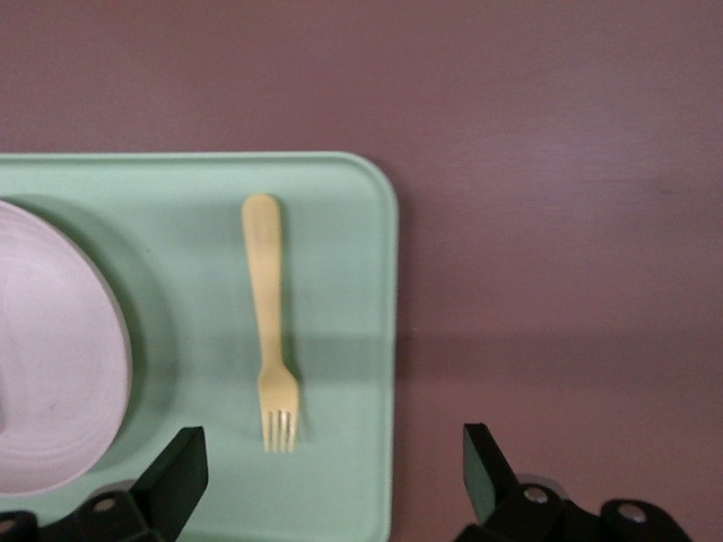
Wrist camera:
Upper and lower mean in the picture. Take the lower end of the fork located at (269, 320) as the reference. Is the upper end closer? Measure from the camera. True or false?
true
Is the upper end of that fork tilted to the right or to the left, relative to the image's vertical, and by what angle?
left by 5°
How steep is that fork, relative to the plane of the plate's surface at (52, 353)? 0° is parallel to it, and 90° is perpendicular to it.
0°
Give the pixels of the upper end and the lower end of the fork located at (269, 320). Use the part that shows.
(259, 194) and (281, 452)
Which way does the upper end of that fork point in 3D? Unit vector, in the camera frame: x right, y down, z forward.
[-0.04, -0.98, -0.18]
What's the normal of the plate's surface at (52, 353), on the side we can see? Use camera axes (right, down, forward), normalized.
[-0.12, 0.18, -0.98]
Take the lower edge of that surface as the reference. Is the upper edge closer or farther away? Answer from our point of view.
closer
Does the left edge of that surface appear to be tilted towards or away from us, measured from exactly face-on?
away
